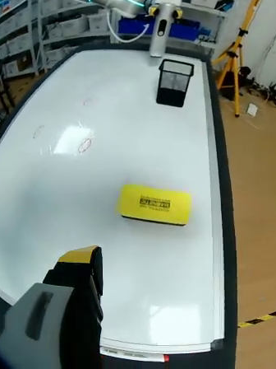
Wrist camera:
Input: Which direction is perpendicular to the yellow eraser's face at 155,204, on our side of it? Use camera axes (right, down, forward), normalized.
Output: x=-0.07, y=-0.41, z=-0.91
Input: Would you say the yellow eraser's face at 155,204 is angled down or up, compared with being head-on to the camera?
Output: Up
